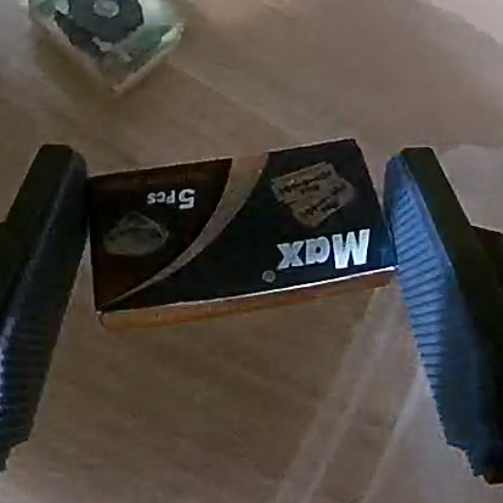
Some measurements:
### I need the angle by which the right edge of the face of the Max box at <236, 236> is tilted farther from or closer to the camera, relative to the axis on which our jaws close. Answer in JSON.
{"direction": "none", "degrees": 0}

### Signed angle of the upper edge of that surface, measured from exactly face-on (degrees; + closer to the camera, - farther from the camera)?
-24

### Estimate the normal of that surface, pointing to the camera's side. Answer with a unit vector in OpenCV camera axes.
[0.02, -0.39, -0.92]

